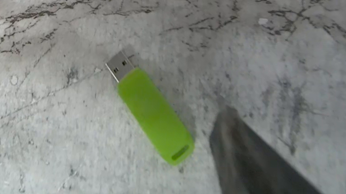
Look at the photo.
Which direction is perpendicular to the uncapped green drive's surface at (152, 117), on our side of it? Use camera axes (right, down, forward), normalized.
x=0.00, y=0.11, z=-0.99
